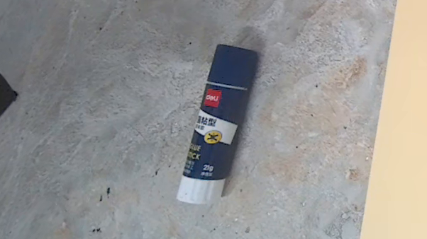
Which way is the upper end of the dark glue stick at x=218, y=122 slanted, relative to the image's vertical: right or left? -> Right
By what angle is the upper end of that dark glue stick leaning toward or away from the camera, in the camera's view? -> Toward the camera by 5°
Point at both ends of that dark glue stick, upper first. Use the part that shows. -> x=237, y=47 and x=198, y=203
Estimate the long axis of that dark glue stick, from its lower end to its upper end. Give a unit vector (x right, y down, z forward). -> (0.18, -0.98, -0.09)
